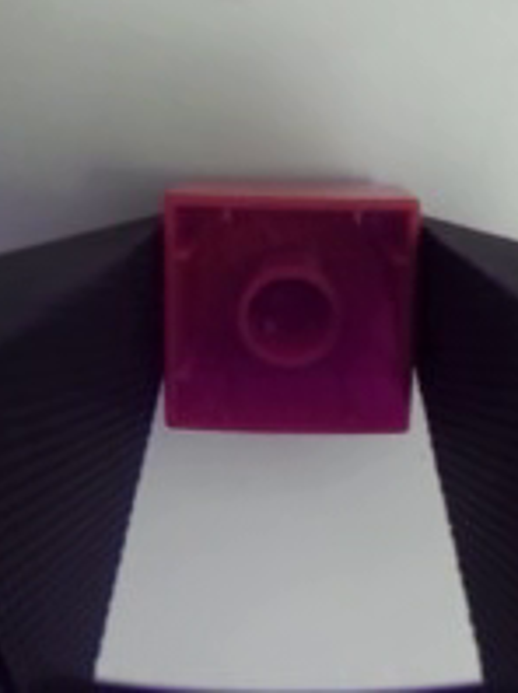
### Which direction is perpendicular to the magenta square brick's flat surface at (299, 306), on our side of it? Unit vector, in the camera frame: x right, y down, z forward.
(-0.06, 0.39, -0.92)

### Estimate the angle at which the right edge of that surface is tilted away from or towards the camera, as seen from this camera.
towards by 1°

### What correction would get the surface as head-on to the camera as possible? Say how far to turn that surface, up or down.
turn it up by 20°

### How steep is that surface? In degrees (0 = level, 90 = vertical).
5°

